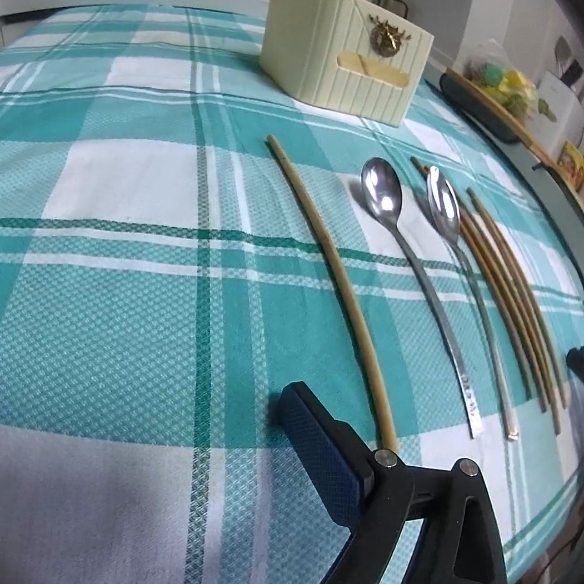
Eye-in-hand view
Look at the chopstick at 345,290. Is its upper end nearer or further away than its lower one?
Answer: further away
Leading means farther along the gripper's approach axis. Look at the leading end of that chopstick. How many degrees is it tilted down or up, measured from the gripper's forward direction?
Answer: up by 39°
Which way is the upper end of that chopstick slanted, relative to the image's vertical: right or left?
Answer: left
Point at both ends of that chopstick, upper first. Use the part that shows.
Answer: 268,135 and 391,455
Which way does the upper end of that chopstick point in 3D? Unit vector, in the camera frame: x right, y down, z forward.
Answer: (-0.27, -0.82, 0.50)
